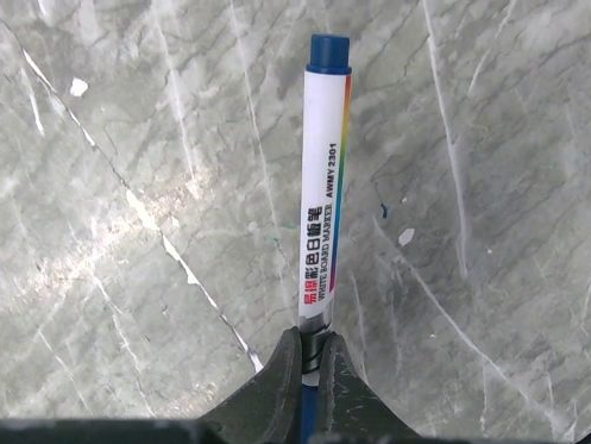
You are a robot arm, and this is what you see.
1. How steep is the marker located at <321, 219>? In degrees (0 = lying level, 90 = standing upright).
20 degrees
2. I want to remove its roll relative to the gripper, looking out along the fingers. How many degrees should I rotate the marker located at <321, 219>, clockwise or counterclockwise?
Turn it CCW by 4 degrees
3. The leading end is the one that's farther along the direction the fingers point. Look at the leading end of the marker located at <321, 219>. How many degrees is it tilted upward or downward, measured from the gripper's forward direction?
Up by 70 degrees
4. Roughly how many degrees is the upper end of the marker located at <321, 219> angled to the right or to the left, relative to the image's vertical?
Right by 3 degrees
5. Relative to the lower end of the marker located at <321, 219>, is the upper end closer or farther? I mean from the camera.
Closer
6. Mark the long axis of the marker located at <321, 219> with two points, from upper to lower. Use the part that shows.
<331, 35> and <311, 386>
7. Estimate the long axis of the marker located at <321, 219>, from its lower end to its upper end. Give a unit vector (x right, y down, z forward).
(0.03, -0.92, -0.39)
